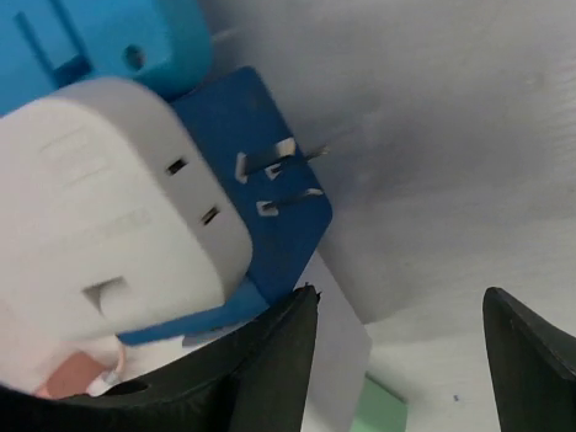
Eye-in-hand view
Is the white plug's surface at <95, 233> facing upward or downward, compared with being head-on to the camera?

Downward.

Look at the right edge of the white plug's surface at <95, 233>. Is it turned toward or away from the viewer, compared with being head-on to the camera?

Toward the viewer.

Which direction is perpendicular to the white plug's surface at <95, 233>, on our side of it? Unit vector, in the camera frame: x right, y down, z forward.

[-0.35, 0.43, -0.83]

